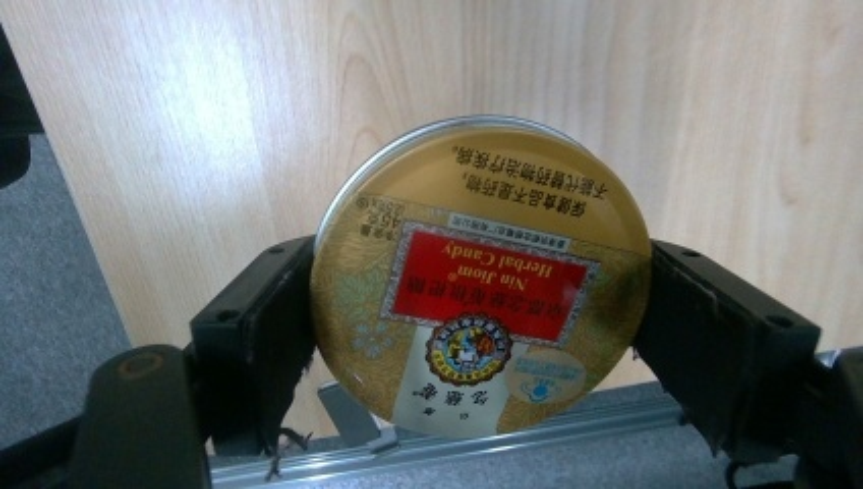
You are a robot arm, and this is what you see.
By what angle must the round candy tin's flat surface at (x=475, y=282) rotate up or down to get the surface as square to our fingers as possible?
Turn it 1 deg up.
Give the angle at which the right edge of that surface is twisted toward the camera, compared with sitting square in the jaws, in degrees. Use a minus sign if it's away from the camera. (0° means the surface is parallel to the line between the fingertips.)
-2
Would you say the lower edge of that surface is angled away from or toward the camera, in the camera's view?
Away from the camera.
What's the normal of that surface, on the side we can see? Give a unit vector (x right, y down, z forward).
[0.04, 0.33, -0.94]
